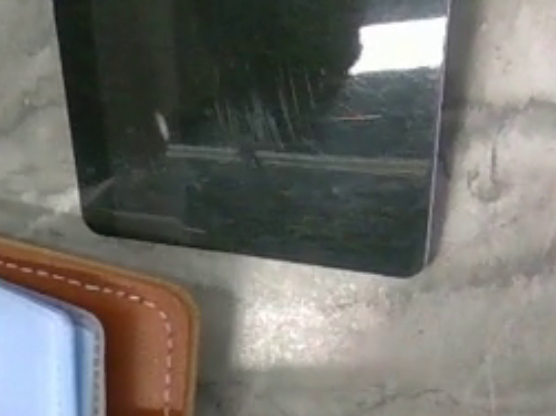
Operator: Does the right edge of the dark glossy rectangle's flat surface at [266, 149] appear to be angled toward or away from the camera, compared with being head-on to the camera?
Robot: Toward.
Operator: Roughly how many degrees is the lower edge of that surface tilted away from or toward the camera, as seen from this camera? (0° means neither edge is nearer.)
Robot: Away by 16 degrees.
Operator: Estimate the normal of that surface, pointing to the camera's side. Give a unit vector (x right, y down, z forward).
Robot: x=-0.42, y=0.30, z=-0.86
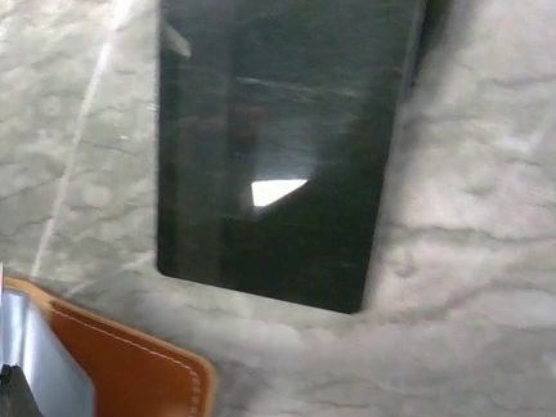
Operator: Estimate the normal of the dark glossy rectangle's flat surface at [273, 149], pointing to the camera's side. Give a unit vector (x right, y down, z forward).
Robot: x=-0.29, y=0.19, z=-0.94
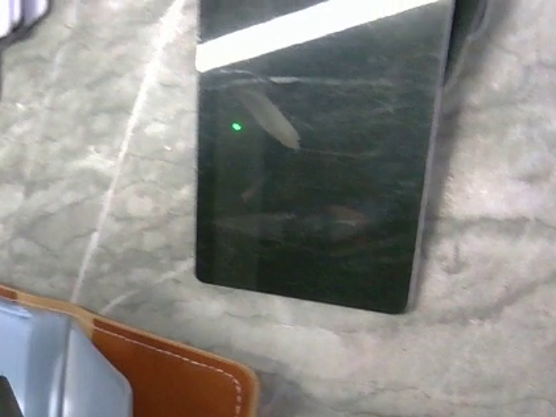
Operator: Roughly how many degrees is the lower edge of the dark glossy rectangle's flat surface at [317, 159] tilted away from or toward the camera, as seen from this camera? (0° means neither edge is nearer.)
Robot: 0 degrees.
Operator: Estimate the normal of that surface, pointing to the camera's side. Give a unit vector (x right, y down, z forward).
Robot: x=-0.43, y=0.07, z=-0.90
